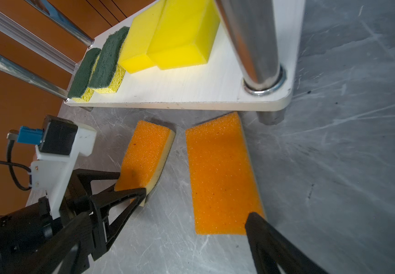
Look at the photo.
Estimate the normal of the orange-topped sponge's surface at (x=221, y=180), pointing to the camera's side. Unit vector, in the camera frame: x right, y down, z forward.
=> [-0.44, -0.30, -0.85]
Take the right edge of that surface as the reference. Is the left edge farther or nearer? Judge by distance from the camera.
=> Farther.
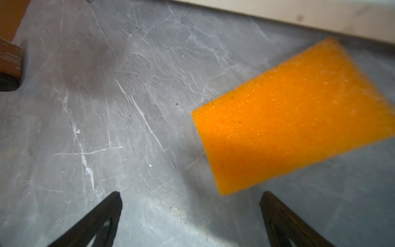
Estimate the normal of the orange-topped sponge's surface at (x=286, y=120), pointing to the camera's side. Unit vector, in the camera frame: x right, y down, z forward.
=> [-0.32, -0.19, -0.93]
